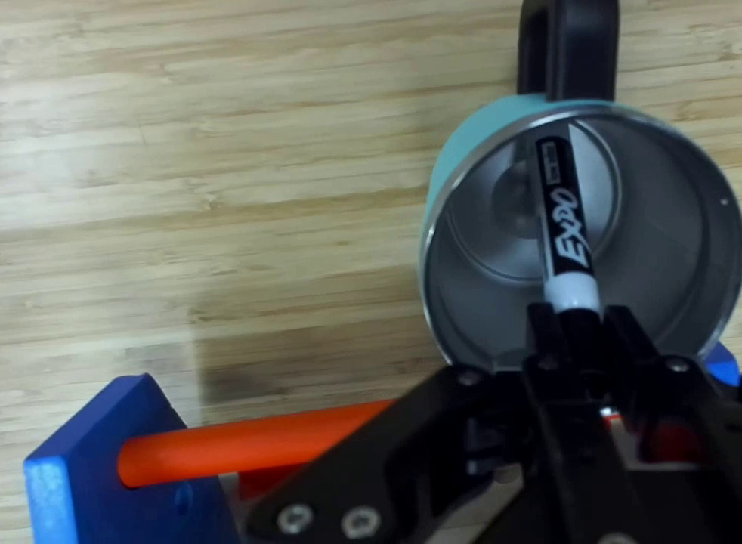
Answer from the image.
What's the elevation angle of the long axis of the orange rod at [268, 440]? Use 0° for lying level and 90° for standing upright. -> 3°.
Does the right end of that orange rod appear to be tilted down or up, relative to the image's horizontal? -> Up.
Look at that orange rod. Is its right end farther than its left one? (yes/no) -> No.
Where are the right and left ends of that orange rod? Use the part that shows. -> [393, 414] and [117, 470]
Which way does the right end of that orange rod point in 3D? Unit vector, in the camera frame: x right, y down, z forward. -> (0.97, -0.19, -0.16)
